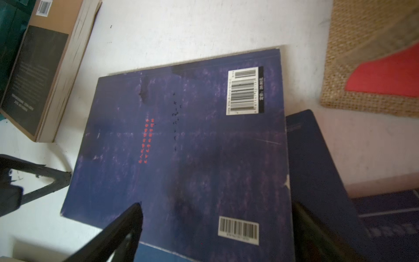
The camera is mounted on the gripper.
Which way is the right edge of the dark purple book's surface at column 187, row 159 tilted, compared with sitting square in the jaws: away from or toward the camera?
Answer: Toward the camera
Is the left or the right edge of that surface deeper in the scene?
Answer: The left edge
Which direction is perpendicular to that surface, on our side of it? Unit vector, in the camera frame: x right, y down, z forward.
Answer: [-0.34, -0.21, -0.92]
